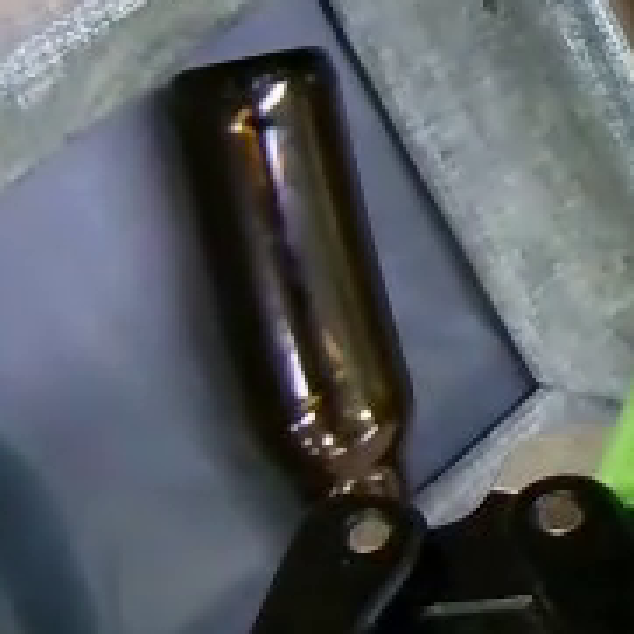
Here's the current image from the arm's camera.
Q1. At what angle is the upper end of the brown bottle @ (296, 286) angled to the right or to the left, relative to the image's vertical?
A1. Left by 16 degrees

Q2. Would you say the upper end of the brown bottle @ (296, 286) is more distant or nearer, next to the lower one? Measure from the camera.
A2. Nearer

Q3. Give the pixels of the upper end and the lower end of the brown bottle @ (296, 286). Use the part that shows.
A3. (242, 61) and (367, 507)

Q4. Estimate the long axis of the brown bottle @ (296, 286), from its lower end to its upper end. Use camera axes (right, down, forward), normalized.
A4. x=-0.26, y=-0.93, z=-0.27

